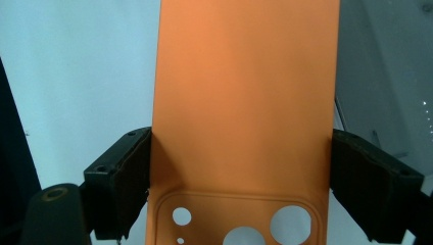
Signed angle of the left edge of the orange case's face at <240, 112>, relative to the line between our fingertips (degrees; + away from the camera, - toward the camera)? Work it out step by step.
Normal (right, down, forward): [-0.02, 0.01, -1.00]
Line between the fingertips: [1.00, 0.01, 0.01]
Result: 1
